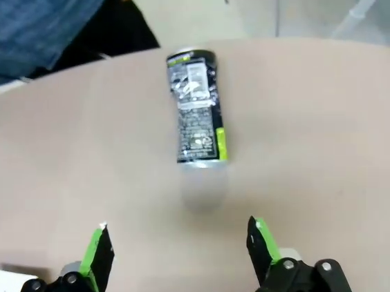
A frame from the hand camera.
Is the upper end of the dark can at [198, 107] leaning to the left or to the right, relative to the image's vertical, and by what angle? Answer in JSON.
{"direction": "left", "degrees": 6}
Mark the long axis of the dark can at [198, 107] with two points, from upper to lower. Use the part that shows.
[191, 48] and [204, 167]
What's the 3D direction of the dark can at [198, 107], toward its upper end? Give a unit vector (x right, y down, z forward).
x=-0.09, y=-0.99, z=0.06
